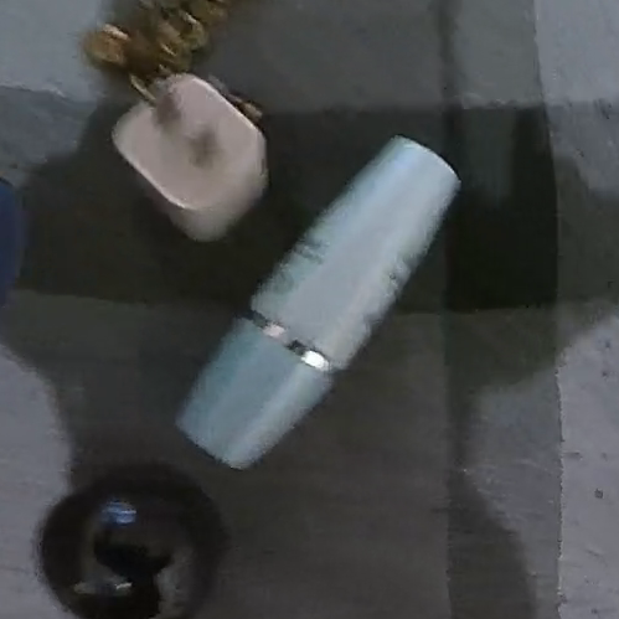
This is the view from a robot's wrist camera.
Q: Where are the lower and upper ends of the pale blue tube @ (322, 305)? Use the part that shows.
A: (209, 456) and (429, 149)
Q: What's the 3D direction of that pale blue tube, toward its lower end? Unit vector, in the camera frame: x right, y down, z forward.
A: (-0.57, 0.82, -0.11)
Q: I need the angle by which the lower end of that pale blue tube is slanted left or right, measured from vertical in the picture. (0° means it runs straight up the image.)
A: Left by 36°.
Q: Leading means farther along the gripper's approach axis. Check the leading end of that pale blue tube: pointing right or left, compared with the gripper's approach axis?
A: Right.
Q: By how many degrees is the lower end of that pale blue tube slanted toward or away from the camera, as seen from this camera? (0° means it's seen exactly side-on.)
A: Toward the camera by 7°.
